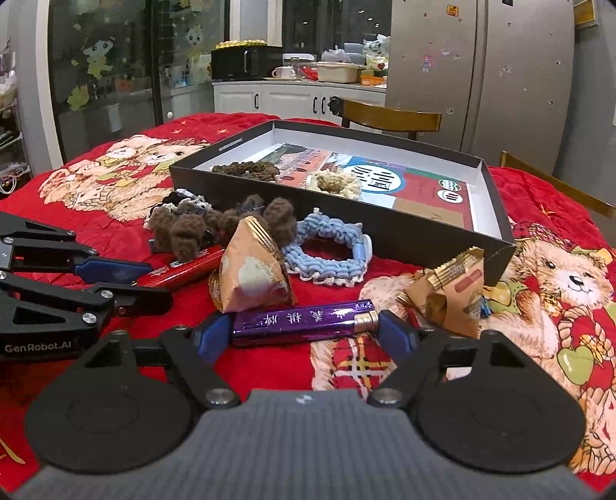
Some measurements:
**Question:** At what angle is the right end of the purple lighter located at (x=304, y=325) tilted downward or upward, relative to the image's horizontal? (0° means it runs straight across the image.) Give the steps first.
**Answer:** Ends: right (x=377, y=315); left (x=230, y=330)
Result: Up by 6 degrees.

